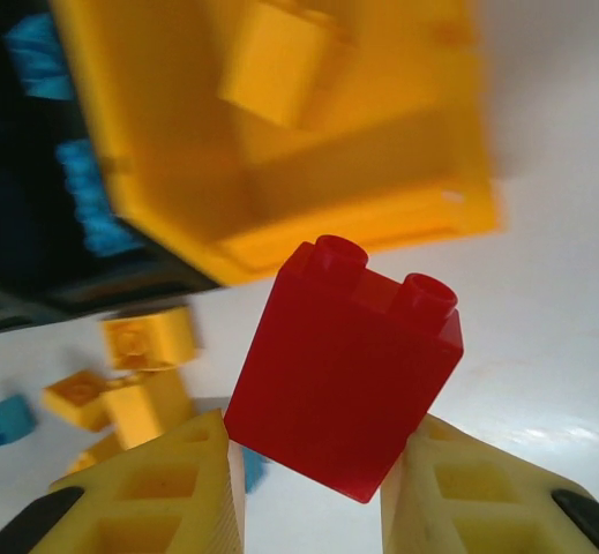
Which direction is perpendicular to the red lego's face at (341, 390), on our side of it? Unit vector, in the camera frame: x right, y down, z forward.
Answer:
[-0.22, 0.33, -0.92]
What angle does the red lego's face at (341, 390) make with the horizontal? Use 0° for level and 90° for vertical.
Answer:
12 degrees
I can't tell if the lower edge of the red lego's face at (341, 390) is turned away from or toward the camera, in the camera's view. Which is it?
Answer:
away from the camera
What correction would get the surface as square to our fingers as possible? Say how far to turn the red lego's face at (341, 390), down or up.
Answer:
turn it 7 degrees down
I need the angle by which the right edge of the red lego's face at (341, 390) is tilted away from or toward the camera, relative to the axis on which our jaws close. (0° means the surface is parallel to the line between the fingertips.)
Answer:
11 degrees toward the camera
